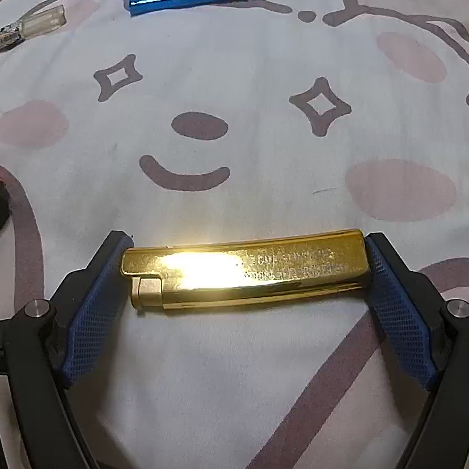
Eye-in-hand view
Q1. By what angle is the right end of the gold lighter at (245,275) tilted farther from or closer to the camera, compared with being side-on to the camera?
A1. farther by 3°

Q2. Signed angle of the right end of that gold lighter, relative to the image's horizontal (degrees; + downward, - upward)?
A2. -7

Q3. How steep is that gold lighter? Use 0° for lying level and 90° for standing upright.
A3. 0°

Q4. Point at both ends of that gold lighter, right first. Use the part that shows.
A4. (367,255) and (122,284)

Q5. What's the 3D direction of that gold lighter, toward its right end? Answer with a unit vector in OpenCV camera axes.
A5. x=0.99, y=-0.11, z=0.03

